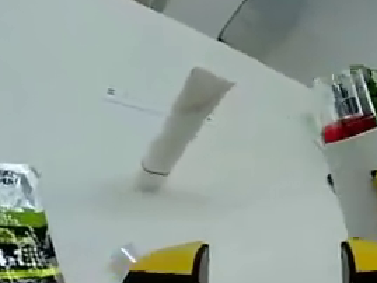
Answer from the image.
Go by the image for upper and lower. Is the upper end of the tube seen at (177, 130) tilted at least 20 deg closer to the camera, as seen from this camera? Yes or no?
Yes.

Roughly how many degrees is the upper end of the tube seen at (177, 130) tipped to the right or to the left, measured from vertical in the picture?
To the right by 31 deg.

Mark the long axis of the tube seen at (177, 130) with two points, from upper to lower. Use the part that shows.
(215, 71) and (143, 191)

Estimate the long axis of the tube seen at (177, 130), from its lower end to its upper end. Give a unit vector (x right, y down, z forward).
[0.48, -0.74, -0.47]

